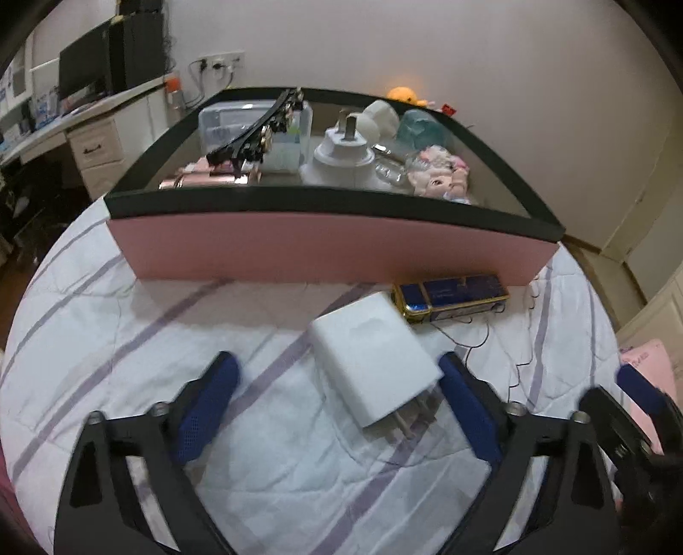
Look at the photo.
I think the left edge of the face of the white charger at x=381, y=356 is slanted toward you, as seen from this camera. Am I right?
yes
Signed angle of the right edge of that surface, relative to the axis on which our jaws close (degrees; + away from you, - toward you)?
6
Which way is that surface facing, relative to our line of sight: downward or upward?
upward
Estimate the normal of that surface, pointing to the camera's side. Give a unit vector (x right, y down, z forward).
[0.14, -0.60, -0.78]
